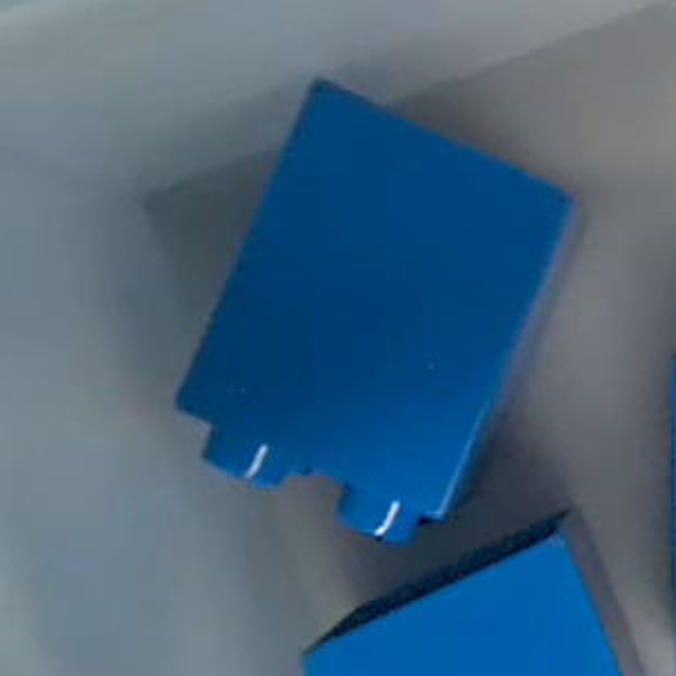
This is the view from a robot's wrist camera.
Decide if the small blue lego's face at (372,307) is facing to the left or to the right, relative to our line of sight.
To the left.

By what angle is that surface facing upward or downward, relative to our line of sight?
1° downward.

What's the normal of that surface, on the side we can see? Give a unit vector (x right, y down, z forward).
(-0.24, 0.03, -0.97)

